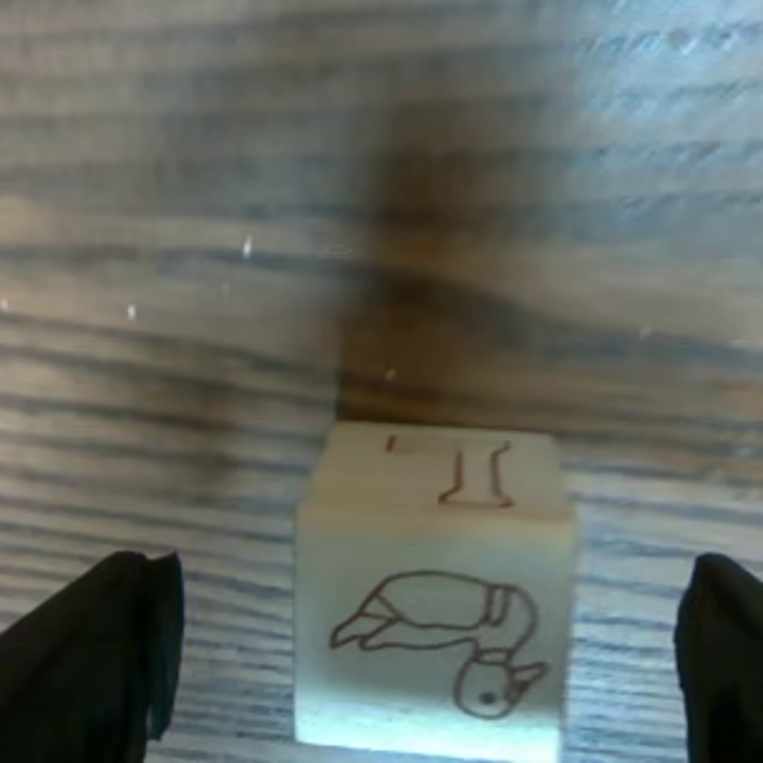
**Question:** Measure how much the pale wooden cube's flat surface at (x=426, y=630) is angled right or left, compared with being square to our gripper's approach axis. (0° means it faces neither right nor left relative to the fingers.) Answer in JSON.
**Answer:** {"direction": "left", "degrees": 6}

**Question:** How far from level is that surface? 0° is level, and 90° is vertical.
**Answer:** 5°

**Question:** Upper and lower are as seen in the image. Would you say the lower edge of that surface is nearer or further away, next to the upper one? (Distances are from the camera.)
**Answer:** further away

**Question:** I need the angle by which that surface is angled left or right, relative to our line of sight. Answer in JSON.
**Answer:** {"direction": "left", "degrees": 4}

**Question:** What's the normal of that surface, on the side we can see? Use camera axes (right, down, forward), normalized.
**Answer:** x=-0.12, y=0.20, z=-0.97

